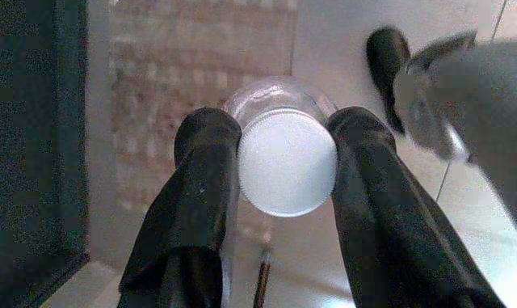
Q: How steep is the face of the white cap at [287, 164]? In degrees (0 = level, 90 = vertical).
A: 14 degrees.
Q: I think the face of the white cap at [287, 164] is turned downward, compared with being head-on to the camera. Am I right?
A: Yes.
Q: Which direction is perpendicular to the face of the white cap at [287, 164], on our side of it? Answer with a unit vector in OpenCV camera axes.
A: [-0.02, 0.25, -0.97]
